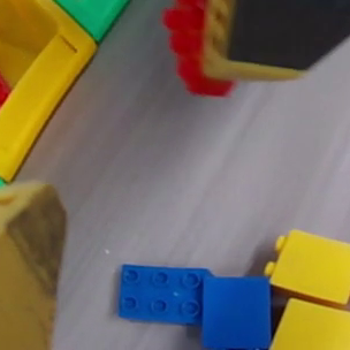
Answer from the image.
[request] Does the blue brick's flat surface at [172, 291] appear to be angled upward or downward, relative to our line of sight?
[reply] up
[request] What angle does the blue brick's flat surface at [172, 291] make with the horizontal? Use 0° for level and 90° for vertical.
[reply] 2°
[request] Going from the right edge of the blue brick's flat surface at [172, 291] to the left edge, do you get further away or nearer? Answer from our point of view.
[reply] further away
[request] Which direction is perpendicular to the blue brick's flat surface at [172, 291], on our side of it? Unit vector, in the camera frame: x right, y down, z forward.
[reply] (-0.27, -0.41, -0.87)
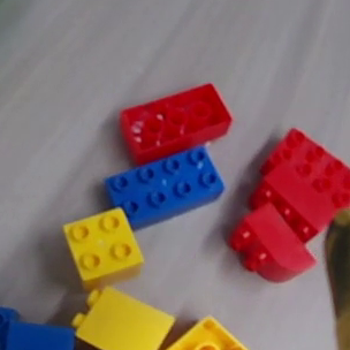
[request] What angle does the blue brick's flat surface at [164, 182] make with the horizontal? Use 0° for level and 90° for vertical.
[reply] 3°
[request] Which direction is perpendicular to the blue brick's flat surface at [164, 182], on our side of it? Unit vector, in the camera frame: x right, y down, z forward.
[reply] (0.14, -0.37, -0.92)
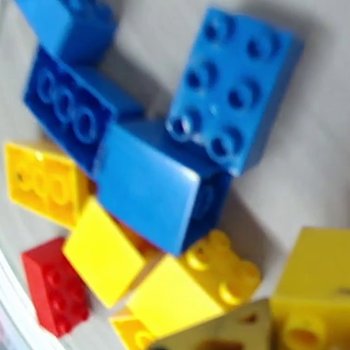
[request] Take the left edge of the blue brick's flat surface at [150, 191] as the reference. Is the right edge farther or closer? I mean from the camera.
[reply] closer
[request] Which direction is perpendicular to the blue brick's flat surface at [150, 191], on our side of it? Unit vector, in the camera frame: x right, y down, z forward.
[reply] (-0.52, 0.19, -0.83)
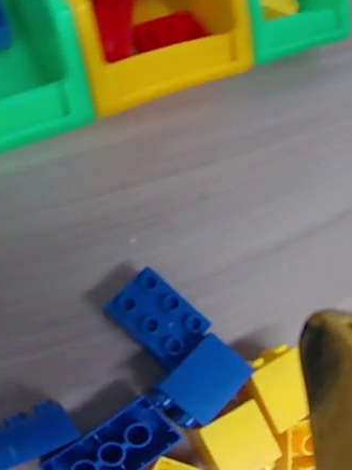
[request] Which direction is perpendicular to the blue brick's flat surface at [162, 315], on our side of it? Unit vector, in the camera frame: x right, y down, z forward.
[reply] (0.21, -0.35, -0.91)
